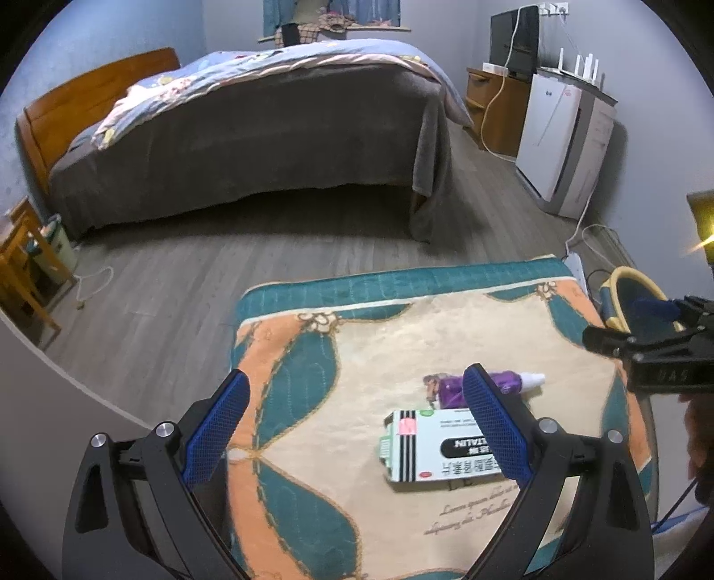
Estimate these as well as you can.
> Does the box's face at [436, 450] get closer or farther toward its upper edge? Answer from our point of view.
farther
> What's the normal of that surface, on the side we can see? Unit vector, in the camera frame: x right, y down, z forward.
x=-0.03, y=-0.67, z=-0.75
